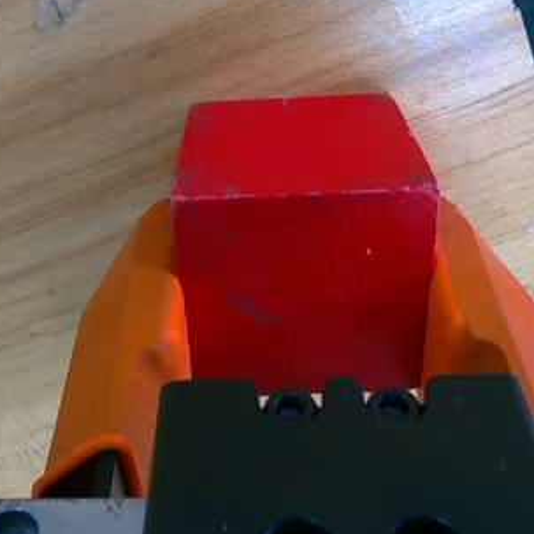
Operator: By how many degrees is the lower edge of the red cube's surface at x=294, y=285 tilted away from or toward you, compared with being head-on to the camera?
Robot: 37° away
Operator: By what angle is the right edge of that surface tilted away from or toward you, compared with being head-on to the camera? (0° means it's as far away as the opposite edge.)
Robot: 5° away
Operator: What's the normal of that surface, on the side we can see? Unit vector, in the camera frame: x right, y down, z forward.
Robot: x=0.03, y=0.58, z=-0.81
